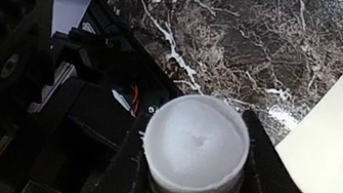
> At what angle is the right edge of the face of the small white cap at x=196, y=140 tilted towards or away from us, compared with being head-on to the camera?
4 deg towards
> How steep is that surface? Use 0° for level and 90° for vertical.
40 deg
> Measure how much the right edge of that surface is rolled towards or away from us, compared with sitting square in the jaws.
3 deg towards
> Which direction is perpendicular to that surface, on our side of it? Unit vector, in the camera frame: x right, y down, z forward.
x=-0.12, y=-0.22, z=-0.97
